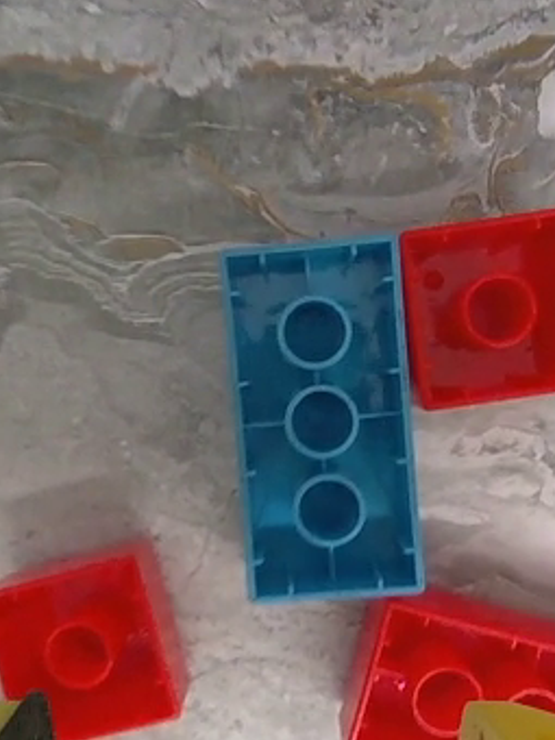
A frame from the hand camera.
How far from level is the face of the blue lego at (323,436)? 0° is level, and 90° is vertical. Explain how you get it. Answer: Normal (right, down, forward): x=-0.02, y=-0.01, z=-1.00
Up: x=-0.02, y=0.00, z=-1.00
Result: 0°
